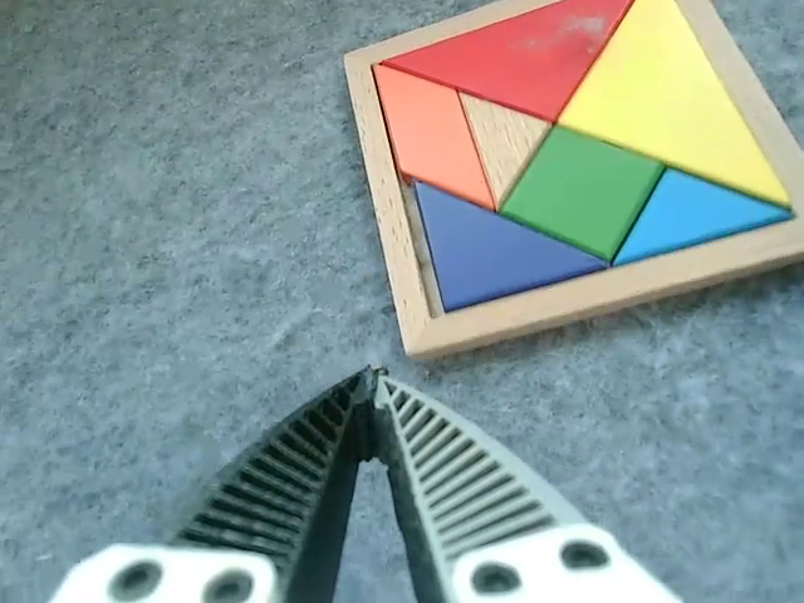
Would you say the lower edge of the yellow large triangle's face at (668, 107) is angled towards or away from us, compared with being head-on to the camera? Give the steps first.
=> Normal (right, down, forward): x=-0.22, y=-0.36, z=-0.90
Result: towards us
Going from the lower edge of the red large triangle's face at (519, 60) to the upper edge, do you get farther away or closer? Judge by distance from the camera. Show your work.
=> Normal (right, down, forward): x=-0.24, y=-0.37, z=-0.90
Result: farther away
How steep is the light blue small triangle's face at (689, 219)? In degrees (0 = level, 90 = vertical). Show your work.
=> Normal (right, down, forward): x=-0.24, y=-0.35, z=-0.91
Up: x=-0.23, y=-0.36, z=-0.90
Result: 1°
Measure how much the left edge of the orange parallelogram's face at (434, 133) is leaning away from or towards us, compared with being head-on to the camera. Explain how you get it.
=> Normal (right, down, forward): x=-0.21, y=-0.37, z=-0.91
Result: 12° away from us
